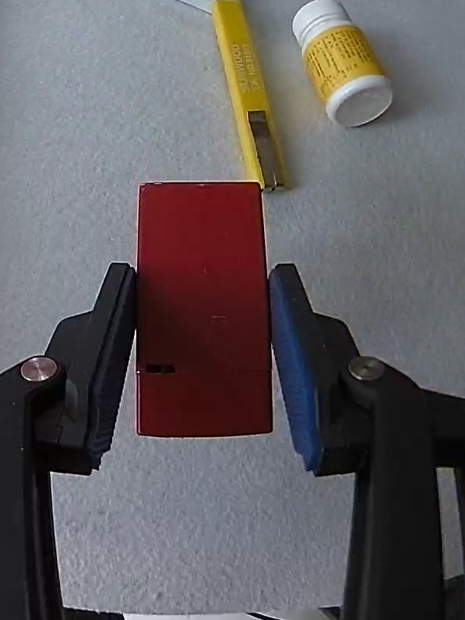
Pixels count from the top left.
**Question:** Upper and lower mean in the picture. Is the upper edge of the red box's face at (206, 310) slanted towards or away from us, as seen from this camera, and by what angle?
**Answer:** 6 deg away

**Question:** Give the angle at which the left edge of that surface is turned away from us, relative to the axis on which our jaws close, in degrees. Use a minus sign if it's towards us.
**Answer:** -2

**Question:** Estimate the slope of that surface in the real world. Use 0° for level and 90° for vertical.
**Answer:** 9 deg

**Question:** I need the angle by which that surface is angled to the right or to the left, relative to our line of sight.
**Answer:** 3 deg right

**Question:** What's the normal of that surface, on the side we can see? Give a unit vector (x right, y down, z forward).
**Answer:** x=0.11, y=-0.11, z=-0.99

